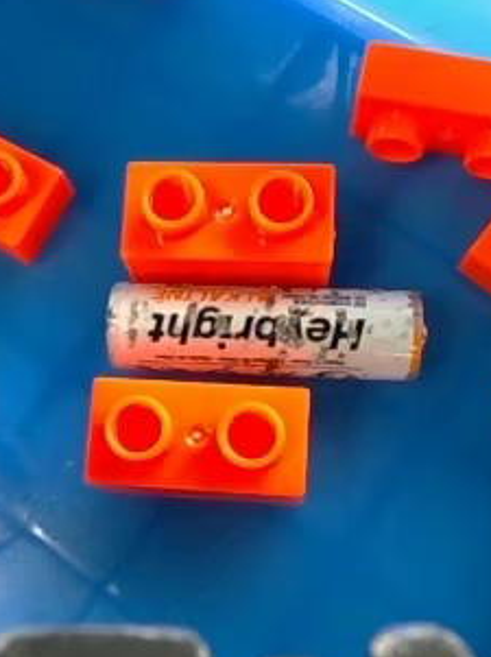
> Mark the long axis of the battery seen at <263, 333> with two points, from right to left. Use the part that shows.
<426, 341> and <105, 326>
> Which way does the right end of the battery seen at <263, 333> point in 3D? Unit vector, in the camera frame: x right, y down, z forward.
x=1.00, y=0.05, z=0.00
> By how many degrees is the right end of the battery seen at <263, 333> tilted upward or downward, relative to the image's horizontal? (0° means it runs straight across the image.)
3 deg down
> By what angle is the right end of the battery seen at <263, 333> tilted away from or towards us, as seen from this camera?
1 deg away
